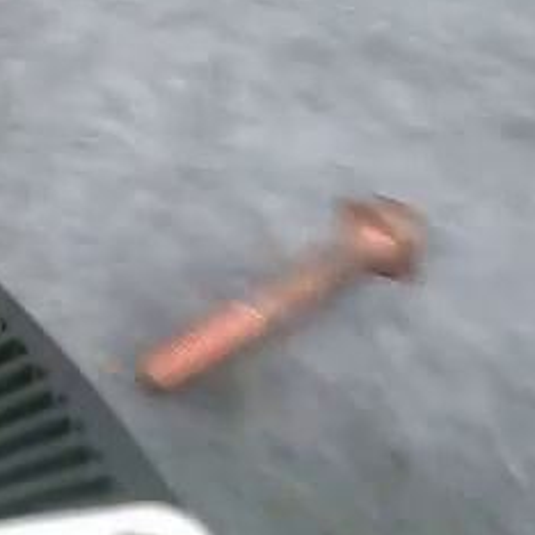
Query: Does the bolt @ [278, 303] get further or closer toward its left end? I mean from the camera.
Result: Closer
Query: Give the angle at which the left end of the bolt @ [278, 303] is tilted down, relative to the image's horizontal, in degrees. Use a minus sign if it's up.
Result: 31
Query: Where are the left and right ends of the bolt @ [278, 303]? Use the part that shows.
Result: [143, 384] and [420, 217]
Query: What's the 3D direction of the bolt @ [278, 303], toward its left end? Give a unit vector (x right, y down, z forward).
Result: x=-0.77, y=0.51, z=-0.38
